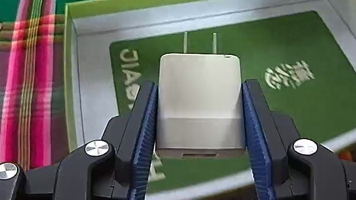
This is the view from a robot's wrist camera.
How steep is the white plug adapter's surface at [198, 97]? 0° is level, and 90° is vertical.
6 deg.
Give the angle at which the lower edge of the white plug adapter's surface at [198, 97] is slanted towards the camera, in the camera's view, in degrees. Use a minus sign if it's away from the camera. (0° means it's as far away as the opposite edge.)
22
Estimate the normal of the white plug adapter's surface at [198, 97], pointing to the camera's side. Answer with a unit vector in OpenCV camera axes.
[0.04, -0.37, -0.93]
